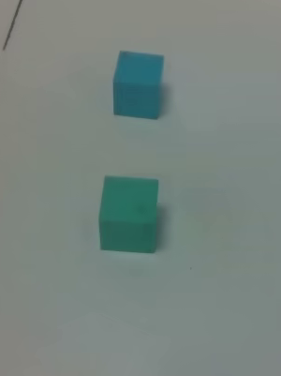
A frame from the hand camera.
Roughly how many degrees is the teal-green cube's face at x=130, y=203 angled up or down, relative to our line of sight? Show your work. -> Normal (right, down, forward): (0.03, -0.59, -0.81)
Result: 35 deg up
